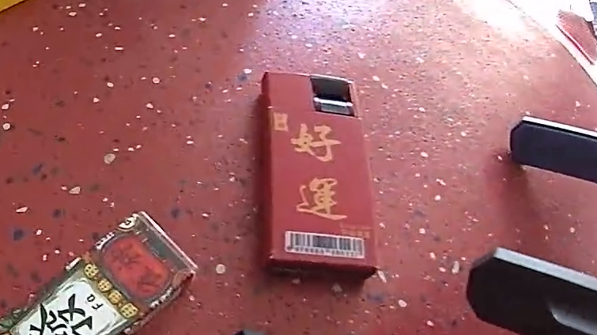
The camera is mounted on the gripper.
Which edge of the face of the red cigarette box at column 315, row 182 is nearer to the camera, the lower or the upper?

the lower edge

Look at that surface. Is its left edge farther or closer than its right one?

closer

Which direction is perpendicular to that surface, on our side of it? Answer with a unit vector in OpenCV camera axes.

(0.26, -0.52, -0.81)

